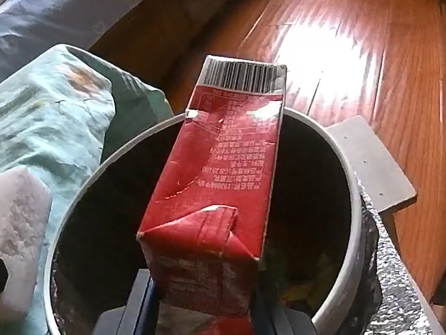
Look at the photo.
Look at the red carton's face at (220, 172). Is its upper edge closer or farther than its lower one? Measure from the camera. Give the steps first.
Normal (right, down, forward): x=0.01, y=-0.66, z=-0.75
Result: farther

